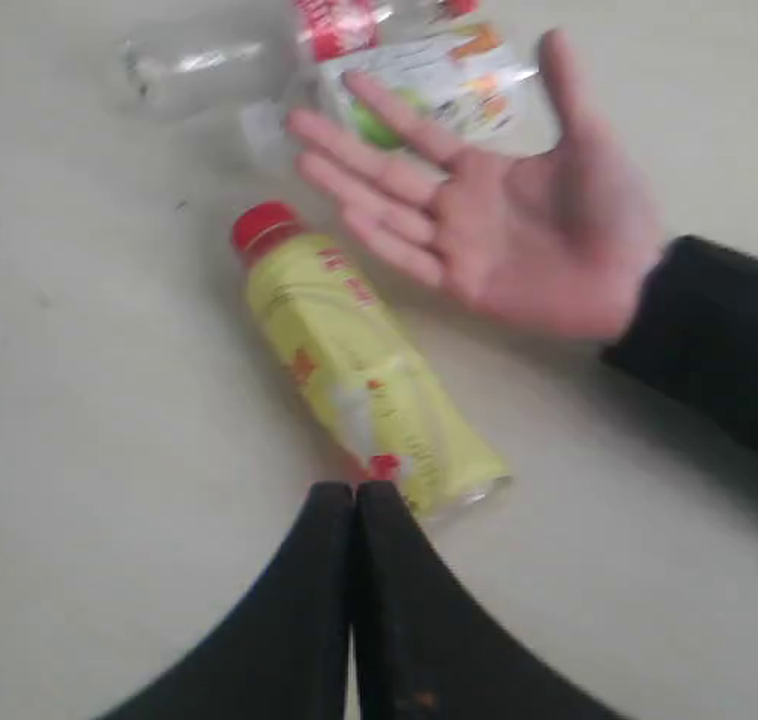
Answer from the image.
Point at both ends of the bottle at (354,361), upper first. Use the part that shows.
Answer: (245,213) and (466,513)
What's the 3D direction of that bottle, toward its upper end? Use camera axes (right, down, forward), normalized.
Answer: x=-0.55, y=-0.73, z=0.40
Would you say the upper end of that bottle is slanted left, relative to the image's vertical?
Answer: Yes
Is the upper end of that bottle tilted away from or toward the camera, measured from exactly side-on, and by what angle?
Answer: 26 degrees away
